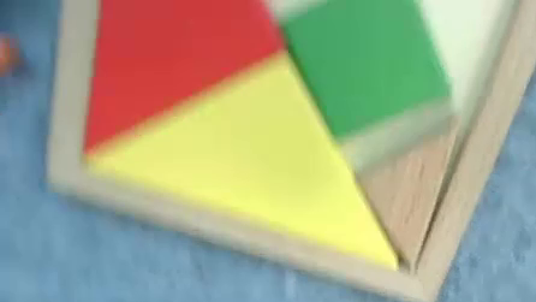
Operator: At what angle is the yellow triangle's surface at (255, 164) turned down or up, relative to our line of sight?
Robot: 13 degrees down
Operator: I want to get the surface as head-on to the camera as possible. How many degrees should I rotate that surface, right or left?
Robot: turn it 16 degrees right
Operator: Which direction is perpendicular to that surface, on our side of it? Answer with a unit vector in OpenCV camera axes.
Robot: [-0.25, 0.19, -0.95]
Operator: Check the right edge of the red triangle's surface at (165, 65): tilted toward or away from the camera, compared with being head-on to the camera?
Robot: toward
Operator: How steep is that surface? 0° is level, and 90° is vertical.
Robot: 1 degree
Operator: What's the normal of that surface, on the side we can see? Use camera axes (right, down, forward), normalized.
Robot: [-0.25, 0.17, -0.95]
